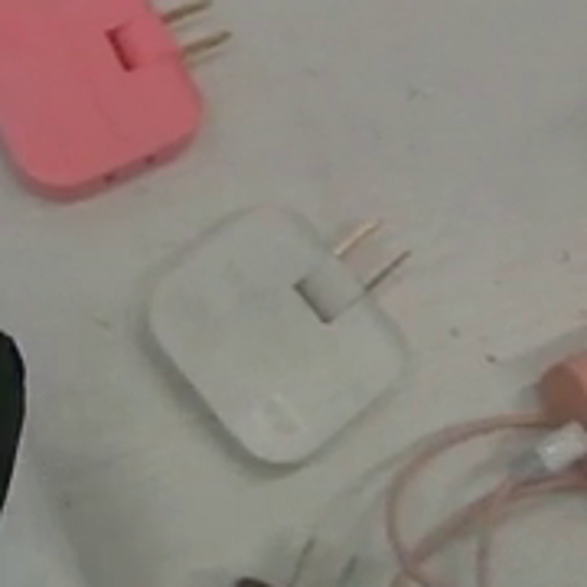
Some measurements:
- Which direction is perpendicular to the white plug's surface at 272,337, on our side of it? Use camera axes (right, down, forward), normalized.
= [0.13, -0.25, -0.96]
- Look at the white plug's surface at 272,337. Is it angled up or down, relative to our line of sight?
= Up.
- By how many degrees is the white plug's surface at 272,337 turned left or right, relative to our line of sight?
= 7 degrees right.
